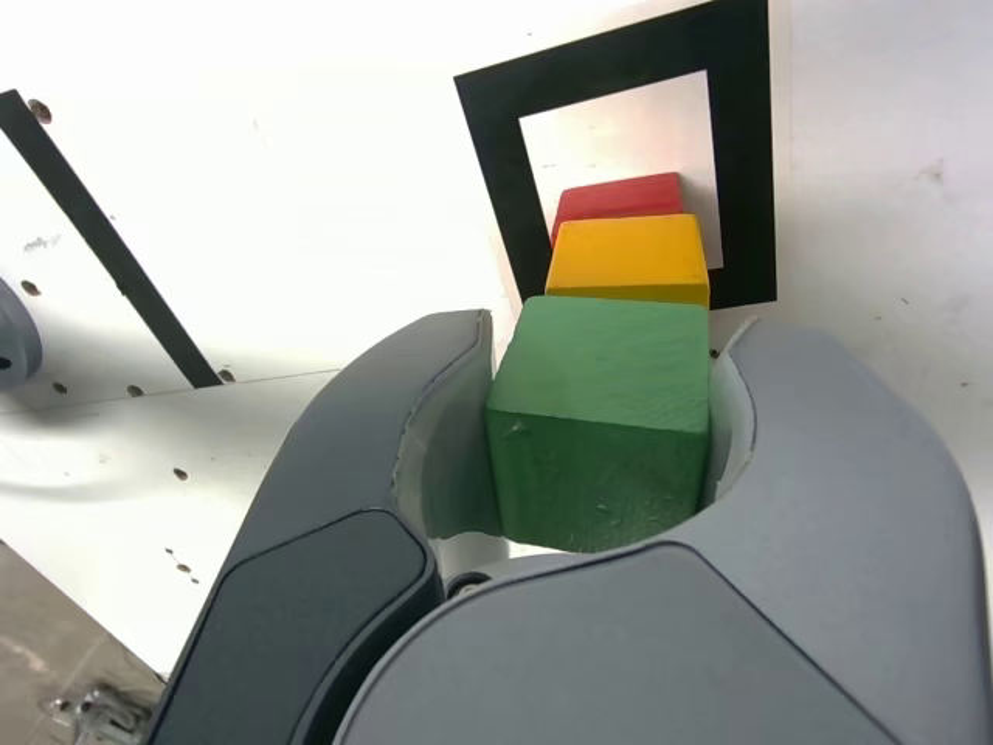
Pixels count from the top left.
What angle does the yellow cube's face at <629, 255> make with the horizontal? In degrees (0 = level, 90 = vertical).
88 degrees
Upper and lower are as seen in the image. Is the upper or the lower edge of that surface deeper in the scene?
upper
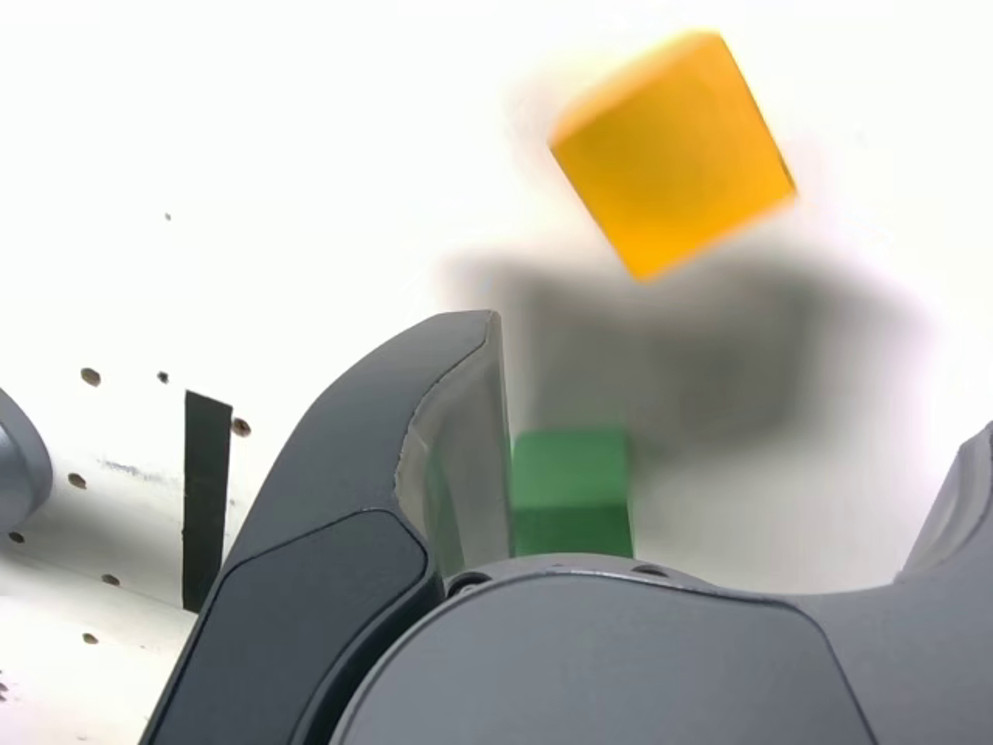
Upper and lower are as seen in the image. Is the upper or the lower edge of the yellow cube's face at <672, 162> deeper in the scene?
lower
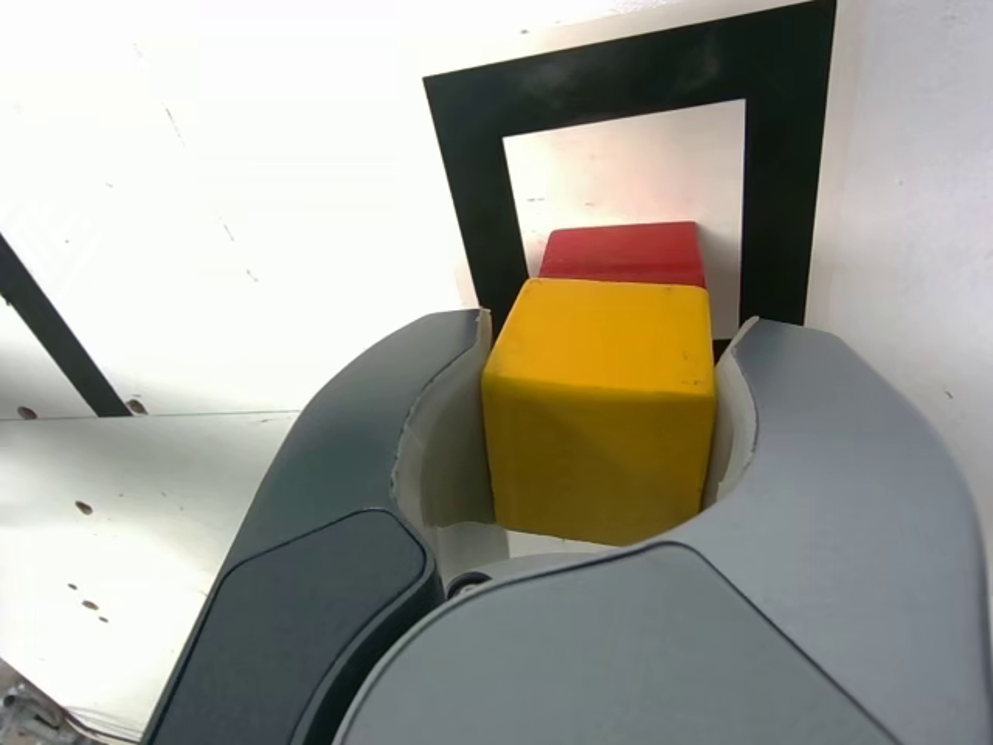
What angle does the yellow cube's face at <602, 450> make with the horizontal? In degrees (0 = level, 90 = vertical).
6 degrees
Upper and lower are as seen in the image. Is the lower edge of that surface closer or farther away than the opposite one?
farther away
